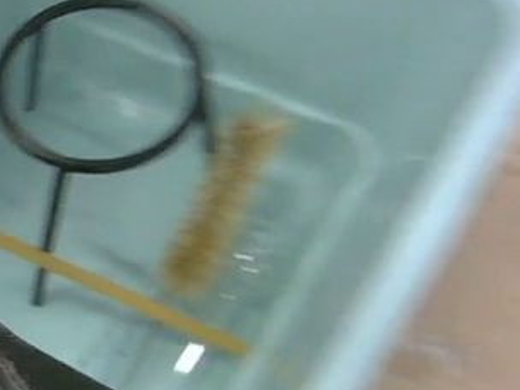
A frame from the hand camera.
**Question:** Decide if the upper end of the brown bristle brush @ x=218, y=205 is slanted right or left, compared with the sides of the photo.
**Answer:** Right.

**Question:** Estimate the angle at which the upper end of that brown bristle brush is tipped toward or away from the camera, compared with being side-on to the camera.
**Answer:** 6° away.

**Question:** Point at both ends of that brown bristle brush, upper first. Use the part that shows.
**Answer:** x=261, y=112 and x=178, y=294

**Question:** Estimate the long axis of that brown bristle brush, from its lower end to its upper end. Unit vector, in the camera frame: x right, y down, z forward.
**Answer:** x=0.36, y=-0.92, z=0.13

